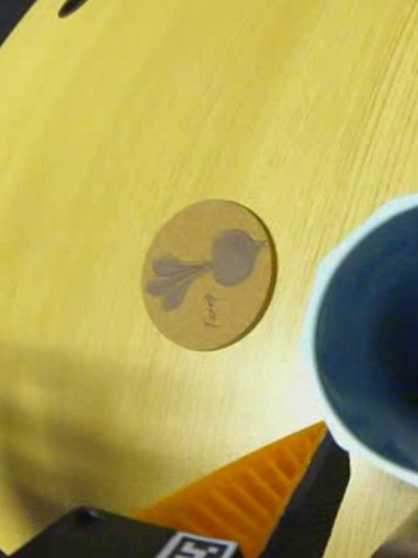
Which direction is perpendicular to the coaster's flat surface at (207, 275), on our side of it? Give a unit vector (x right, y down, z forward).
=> (-0.58, -0.19, -0.80)
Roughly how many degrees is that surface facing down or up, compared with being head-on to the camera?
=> Up by 14 degrees.
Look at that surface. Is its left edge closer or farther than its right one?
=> Farther.
